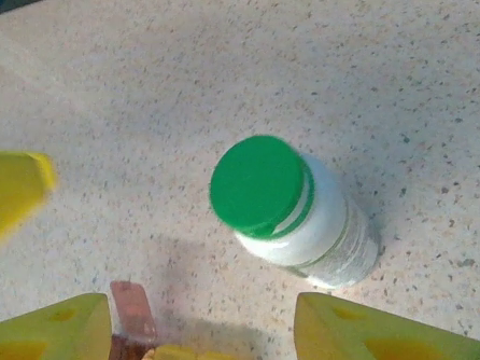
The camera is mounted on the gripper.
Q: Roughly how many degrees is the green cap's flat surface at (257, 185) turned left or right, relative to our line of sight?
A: left by 28 degrees
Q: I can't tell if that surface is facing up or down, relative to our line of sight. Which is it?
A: up
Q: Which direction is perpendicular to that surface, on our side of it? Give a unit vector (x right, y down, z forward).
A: x=-0.47, y=-0.37, z=-0.80
